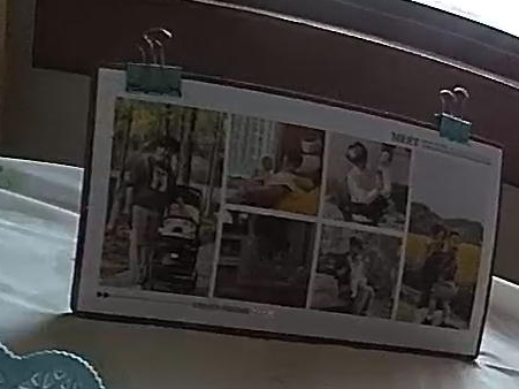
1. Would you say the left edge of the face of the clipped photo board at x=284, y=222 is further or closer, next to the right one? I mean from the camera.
closer
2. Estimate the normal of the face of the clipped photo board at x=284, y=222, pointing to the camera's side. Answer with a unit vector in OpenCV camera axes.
(0.35, 0.02, -0.94)
